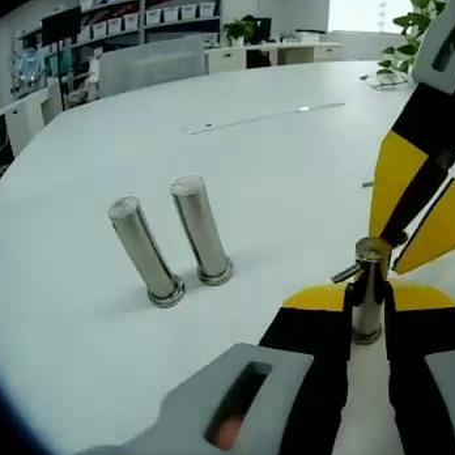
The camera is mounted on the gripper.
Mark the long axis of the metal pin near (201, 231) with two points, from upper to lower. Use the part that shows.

(184, 177) and (221, 283)

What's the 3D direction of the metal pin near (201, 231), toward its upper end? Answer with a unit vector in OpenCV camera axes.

x=-0.20, y=-0.77, z=-0.61

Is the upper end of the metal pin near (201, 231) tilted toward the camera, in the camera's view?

Yes

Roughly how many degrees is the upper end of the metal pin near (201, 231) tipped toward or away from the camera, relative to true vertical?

0°

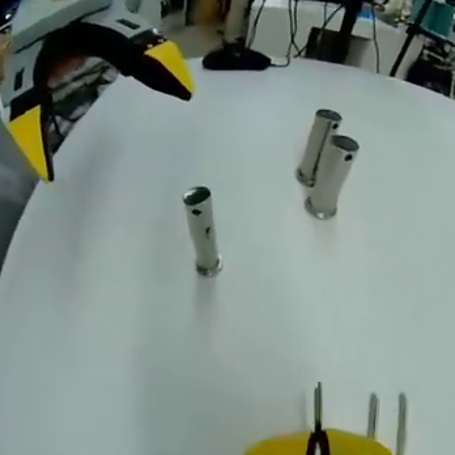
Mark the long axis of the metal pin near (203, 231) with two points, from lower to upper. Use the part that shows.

(212, 276) and (195, 187)

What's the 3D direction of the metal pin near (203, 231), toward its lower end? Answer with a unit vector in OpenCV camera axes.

x=0.06, y=0.64, z=0.77

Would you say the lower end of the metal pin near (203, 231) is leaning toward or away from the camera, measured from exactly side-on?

Away

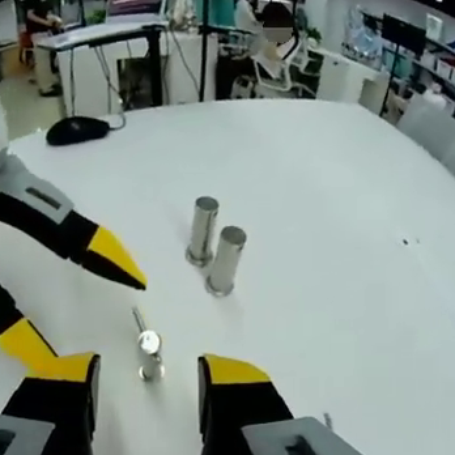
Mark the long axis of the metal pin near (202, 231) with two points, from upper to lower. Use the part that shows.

(207, 196) and (196, 266)

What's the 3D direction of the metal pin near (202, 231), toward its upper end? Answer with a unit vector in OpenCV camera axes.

x=0.17, y=-0.73, z=-0.66

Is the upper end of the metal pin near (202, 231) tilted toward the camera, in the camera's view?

Yes

